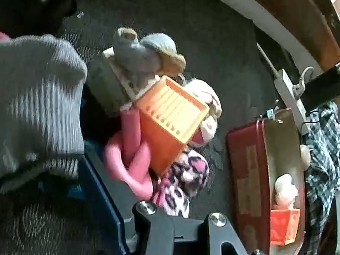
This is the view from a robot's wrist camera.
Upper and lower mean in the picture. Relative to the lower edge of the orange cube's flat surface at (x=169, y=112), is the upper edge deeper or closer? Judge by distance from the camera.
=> deeper
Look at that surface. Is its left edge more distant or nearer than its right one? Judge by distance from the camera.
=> nearer
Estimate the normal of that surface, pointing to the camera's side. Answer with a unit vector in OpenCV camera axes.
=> x=0.34, y=-0.60, z=-0.72
